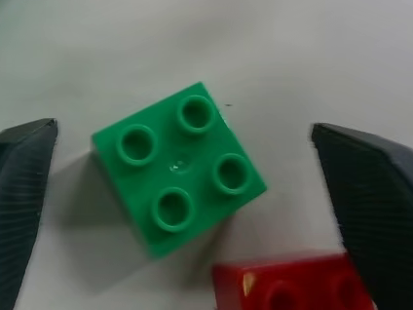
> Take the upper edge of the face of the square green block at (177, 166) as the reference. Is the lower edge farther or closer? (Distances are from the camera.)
Closer.
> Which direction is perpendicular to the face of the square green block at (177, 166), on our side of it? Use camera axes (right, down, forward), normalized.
(0.18, -0.18, -0.97)
